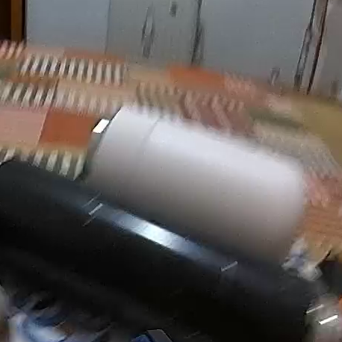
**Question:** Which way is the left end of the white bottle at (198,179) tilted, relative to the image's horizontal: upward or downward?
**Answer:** up

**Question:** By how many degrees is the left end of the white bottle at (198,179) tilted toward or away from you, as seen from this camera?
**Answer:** away by 6°

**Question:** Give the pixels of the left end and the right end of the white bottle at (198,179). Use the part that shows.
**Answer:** (90,139) and (302,224)

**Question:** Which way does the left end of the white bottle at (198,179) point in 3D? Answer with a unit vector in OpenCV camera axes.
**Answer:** [-0.93, -0.33, 0.16]

